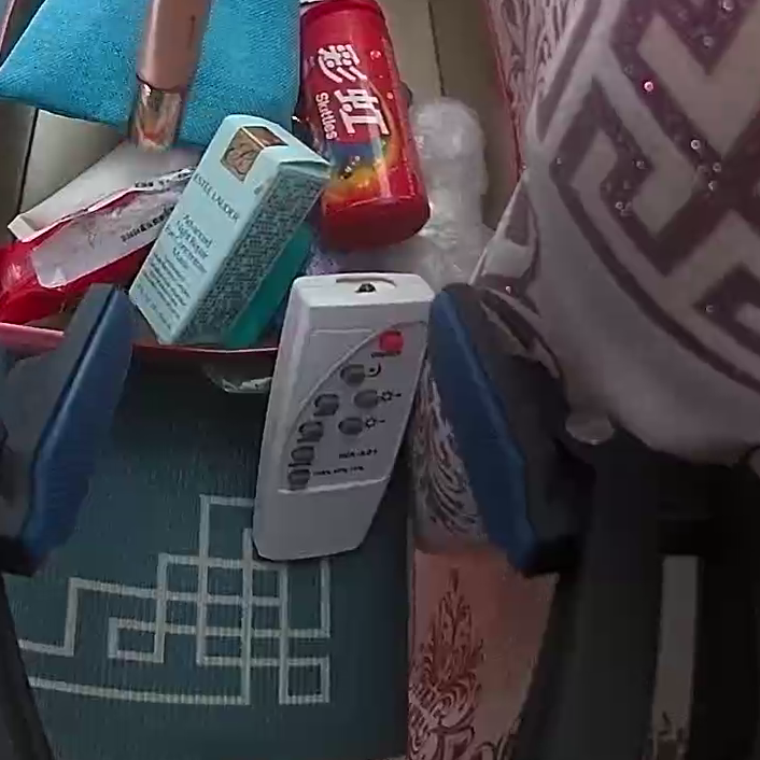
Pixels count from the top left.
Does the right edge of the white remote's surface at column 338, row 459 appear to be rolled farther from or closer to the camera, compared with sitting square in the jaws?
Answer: farther
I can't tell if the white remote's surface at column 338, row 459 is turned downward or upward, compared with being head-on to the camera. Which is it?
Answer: down
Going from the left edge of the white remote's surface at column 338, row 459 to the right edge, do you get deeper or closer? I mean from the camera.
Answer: deeper
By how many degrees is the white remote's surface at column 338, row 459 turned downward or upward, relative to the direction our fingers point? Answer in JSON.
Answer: {"direction": "down", "degrees": 1}
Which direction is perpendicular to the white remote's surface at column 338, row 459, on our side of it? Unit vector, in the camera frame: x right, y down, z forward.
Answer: [0.39, 0.57, -0.72]
